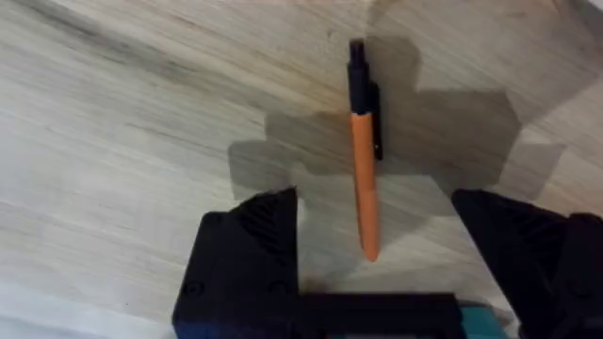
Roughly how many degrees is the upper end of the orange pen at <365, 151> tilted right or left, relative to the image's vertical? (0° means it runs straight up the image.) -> left by 2 degrees
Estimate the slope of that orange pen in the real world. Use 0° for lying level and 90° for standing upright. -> 0 degrees
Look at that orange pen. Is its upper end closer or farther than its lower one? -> closer
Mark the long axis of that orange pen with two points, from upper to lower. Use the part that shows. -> <360, 39> and <370, 260>
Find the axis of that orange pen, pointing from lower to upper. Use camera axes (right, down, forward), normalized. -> [-0.14, -0.81, -0.57]
